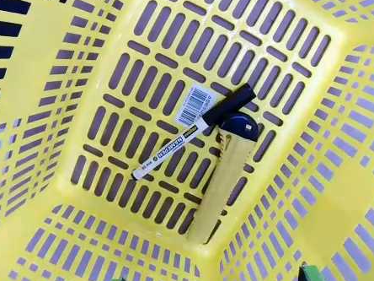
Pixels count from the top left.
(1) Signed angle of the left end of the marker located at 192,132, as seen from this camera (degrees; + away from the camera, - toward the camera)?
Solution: 11
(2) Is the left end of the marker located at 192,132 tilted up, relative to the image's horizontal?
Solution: No
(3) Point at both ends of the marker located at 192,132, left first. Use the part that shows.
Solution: 133,177 and 252,88
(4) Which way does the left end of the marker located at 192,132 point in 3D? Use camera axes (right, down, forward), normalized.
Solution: x=-0.78, y=0.59, z=0.20
